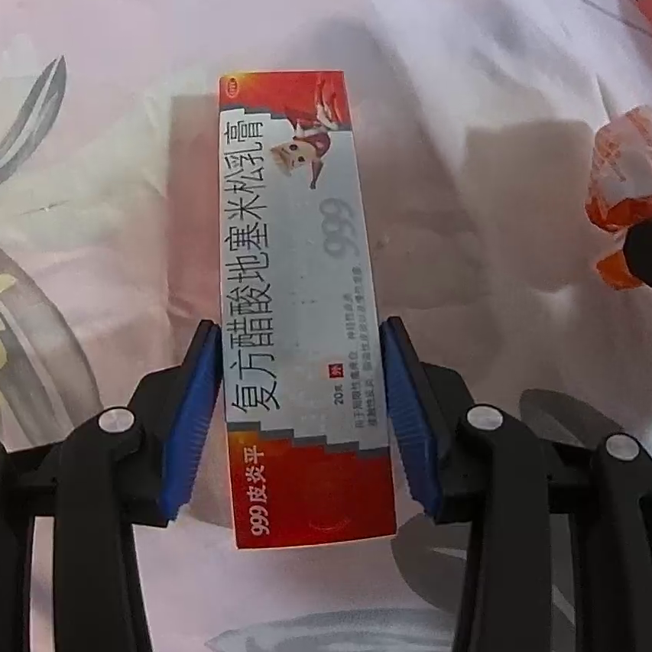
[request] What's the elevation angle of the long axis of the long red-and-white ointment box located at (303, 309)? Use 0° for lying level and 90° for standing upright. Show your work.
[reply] Ends: upper (290, 70); lower (316, 546)
Axis, lower to upper (right, down, forward): x=-0.07, y=-0.98, z=0.19
Up: x=0.11, y=-0.14, z=-0.98
Result: 3 degrees
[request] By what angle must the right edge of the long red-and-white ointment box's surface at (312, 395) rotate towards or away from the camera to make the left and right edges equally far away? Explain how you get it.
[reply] Normal (right, down, forward): x=0.10, y=-0.22, z=-0.97
Result: turn it towards the camera by 4 degrees
